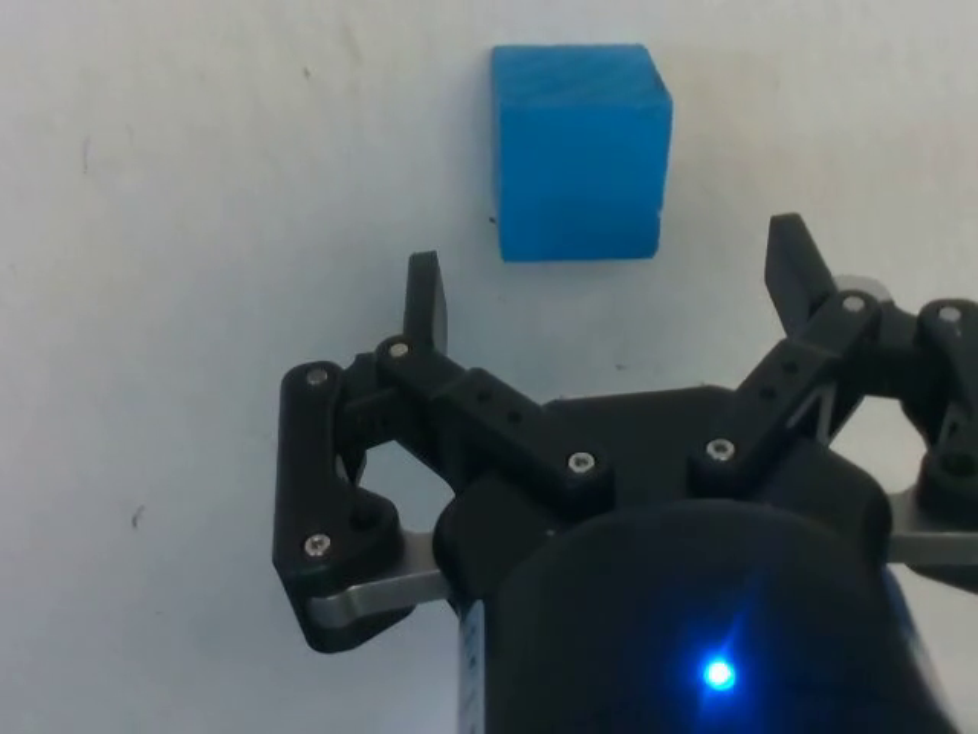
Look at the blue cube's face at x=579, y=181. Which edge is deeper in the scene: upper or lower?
Lower.

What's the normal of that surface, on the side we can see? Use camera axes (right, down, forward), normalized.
(0.06, 0.62, -0.78)

